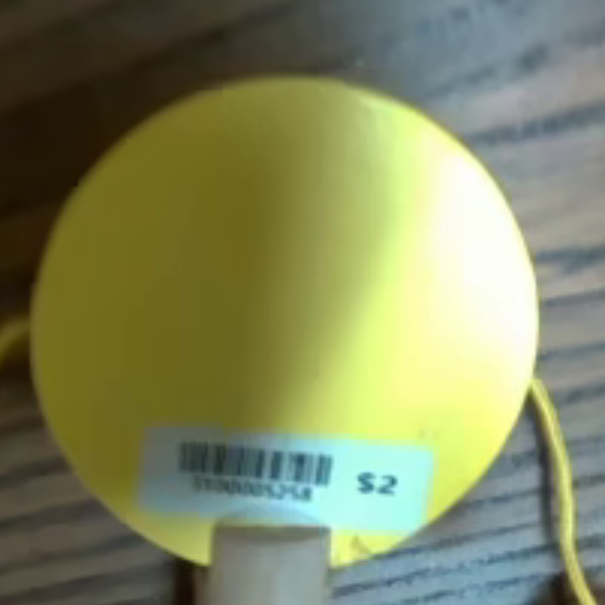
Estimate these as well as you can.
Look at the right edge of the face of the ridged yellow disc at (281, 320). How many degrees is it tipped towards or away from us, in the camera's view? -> 3 deg away.
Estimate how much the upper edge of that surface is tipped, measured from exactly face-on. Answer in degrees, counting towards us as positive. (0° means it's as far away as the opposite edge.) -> 13
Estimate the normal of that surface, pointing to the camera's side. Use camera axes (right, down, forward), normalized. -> (0.07, 0.20, -0.98)
